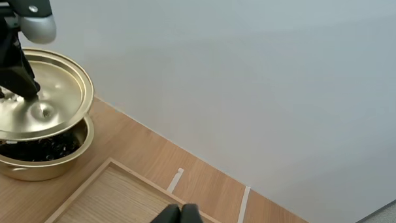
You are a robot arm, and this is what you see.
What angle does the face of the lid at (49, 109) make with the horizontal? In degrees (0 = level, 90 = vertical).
10°

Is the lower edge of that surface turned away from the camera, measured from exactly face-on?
no

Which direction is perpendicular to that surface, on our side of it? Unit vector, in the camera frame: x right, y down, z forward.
x=0.31, y=-0.65, z=-0.69

